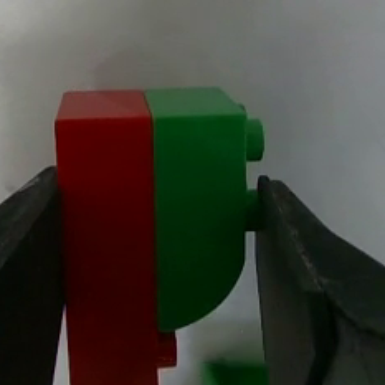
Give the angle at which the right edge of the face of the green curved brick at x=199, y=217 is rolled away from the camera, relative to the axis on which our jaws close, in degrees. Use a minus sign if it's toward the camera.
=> 10
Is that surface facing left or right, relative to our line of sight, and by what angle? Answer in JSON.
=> {"direction": "right", "degrees": 11}
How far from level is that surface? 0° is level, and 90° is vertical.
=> 1 deg
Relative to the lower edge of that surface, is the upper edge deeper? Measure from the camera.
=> no
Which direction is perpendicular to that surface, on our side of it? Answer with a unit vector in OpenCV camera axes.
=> (0.17, 0.28, -0.95)
